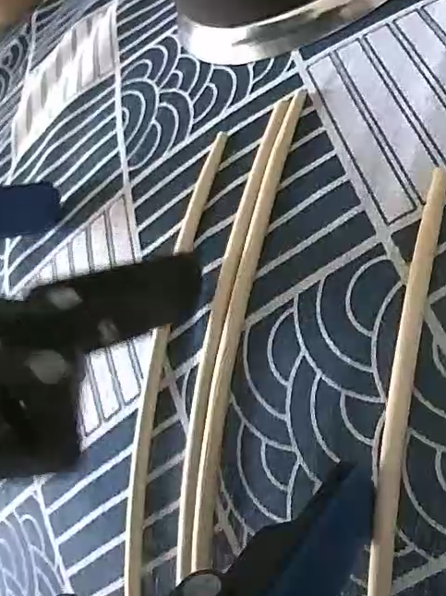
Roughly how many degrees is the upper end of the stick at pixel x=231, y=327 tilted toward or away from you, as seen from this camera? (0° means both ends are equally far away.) Away by 12°
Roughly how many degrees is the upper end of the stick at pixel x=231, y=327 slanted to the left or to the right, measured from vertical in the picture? Right by 12°
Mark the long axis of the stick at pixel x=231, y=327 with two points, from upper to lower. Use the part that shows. x=302, y=89 and x=201, y=573
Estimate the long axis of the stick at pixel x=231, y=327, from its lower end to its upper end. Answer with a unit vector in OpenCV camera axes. x=0.24, y=-0.95, z=0.22
